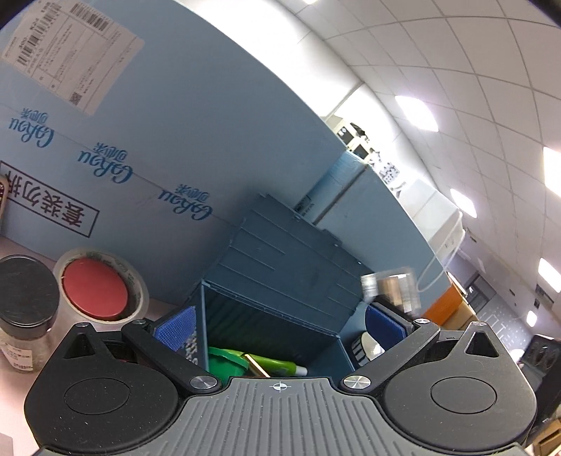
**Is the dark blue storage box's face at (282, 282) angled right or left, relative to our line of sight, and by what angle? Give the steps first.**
Normal (right, down, forward): (0.43, 0.26, -0.86)
Result: 29° right

